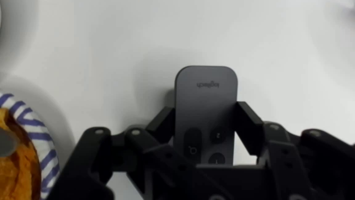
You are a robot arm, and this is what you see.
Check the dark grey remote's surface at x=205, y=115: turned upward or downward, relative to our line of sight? down
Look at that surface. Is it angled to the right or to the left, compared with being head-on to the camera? right
